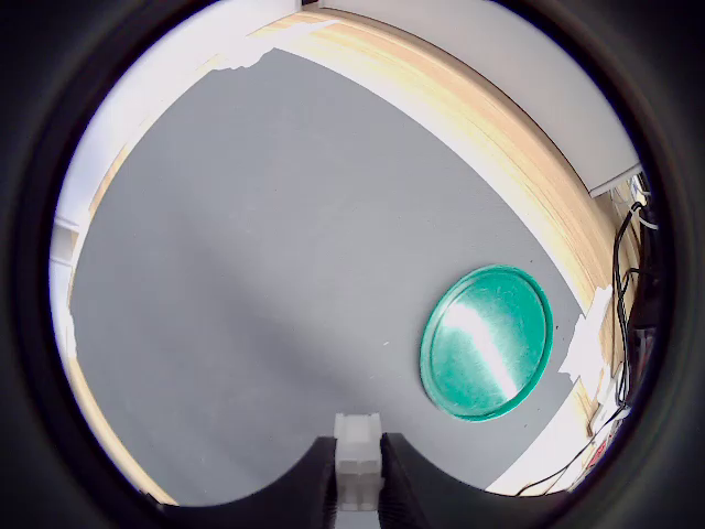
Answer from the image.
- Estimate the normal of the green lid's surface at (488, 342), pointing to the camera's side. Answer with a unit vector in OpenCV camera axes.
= [0.00, -0.15, -0.99]
